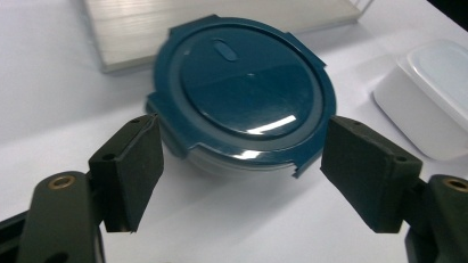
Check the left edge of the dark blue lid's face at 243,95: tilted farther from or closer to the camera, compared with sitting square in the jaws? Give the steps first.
Normal (right, down, forward): (0.24, -0.50, -0.84)
Line between the fingertips: (1.00, 0.00, 0.03)
Result: closer
